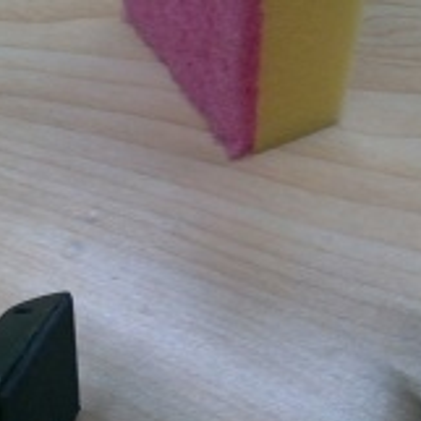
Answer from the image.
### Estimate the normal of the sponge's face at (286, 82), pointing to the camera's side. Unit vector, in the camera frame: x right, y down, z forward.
(0.42, 0.66, -0.62)

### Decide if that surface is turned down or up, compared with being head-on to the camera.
down

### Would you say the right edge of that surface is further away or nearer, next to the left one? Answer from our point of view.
further away

